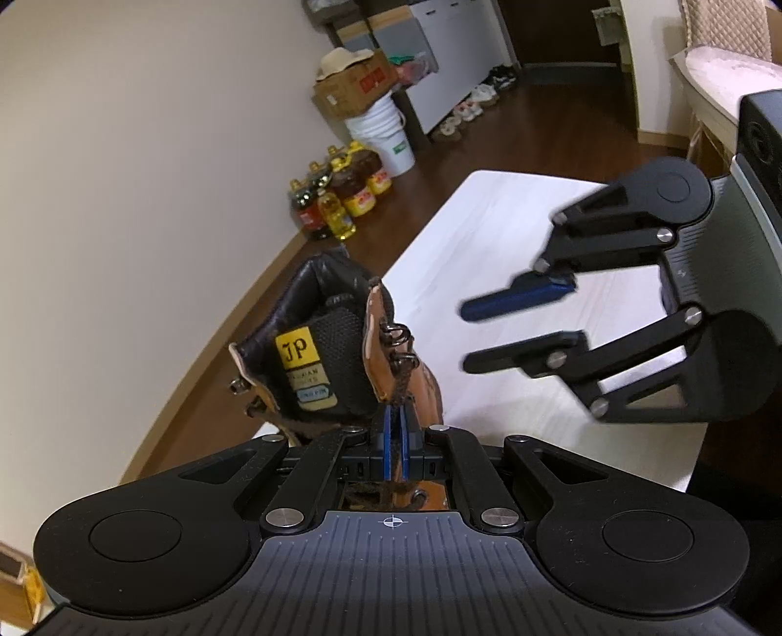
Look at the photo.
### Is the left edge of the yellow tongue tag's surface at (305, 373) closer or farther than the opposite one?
farther

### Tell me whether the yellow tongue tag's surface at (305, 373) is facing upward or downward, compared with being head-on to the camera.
down

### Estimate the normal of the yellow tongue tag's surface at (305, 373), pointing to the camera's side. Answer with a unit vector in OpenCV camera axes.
(-0.30, 0.16, -0.94)

